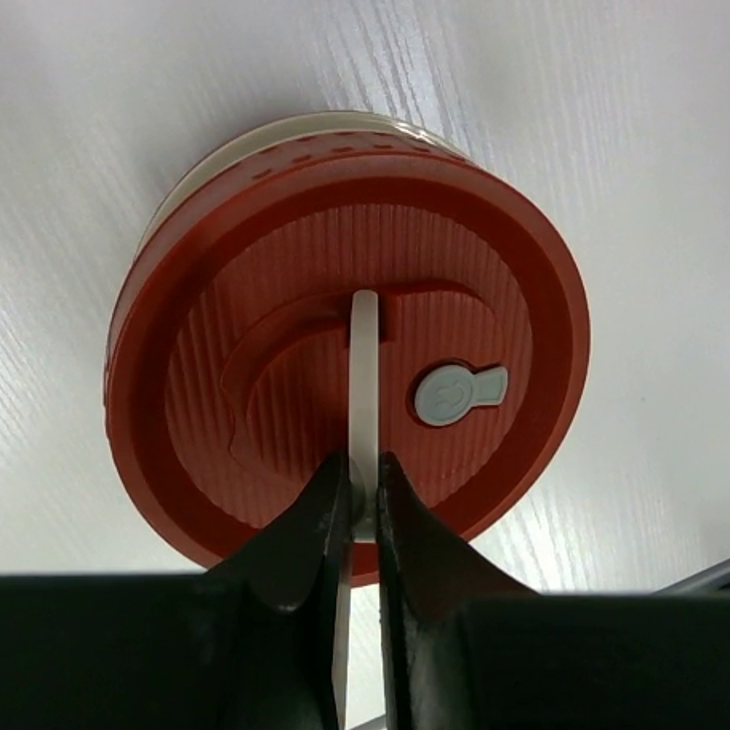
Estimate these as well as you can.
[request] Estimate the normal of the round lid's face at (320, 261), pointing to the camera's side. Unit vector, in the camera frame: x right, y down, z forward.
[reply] x=0.25, y=0.43, z=-0.87
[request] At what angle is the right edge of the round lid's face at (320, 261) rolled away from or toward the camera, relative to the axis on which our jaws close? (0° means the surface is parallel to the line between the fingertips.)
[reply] away by 15 deg
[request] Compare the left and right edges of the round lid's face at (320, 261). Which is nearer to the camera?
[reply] left
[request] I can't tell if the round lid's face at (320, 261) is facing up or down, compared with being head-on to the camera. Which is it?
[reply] down
